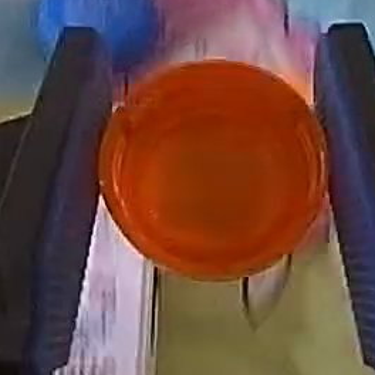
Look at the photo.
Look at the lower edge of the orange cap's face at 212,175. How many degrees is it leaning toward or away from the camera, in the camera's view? Away by 6°.
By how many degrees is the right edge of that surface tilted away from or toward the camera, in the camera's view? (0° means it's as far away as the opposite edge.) Toward by 4°.
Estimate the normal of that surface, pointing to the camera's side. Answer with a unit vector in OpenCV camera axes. x=-0.09, y=0.12, z=-0.99
